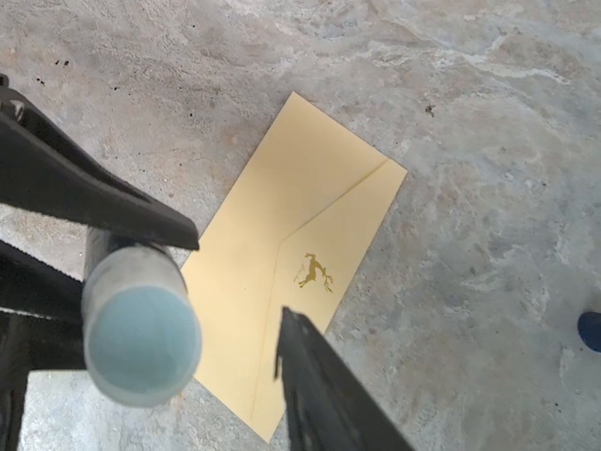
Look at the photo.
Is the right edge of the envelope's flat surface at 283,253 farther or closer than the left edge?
farther

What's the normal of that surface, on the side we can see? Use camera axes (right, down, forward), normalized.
(0.29, -0.08, -0.95)

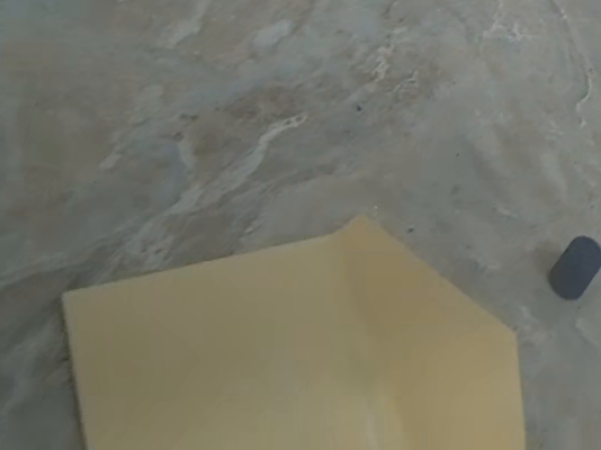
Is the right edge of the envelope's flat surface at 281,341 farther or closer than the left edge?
farther

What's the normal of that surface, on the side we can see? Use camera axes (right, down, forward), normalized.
(0.33, -0.63, -0.70)

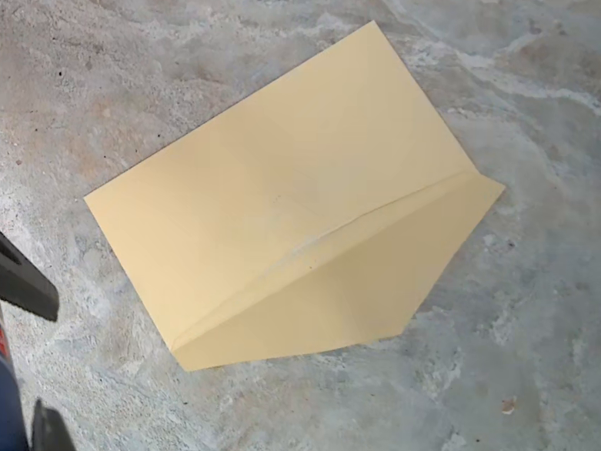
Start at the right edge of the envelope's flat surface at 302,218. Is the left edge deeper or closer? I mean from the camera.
closer

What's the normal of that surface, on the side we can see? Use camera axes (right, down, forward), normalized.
(0.41, 0.01, -0.91)

